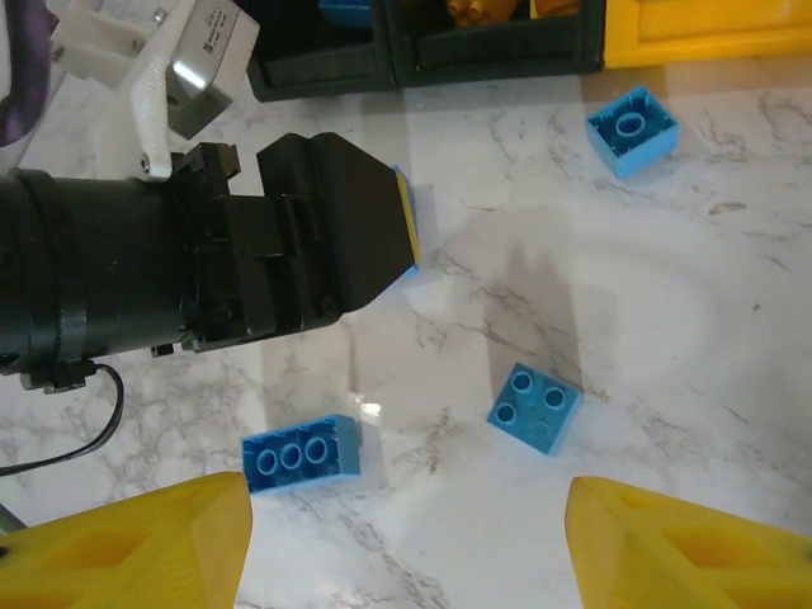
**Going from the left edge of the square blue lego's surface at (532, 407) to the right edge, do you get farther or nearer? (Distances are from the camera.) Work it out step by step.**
Normal (right, down, forward): x=-0.39, y=-0.27, z=-0.88
Result: Nearer.

